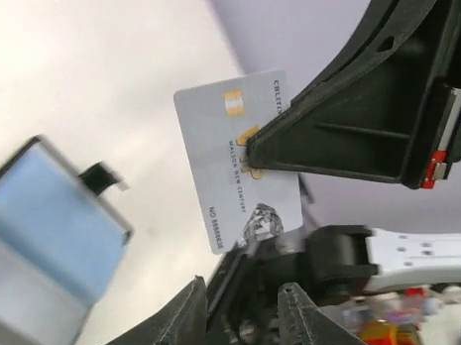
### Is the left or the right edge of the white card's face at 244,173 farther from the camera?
the right edge

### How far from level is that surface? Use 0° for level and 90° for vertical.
56°

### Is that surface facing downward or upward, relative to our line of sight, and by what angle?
17° downward

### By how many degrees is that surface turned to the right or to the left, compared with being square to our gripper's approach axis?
21° to the right

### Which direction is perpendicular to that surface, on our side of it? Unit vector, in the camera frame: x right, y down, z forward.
[0.26, 0.27, -0.93]

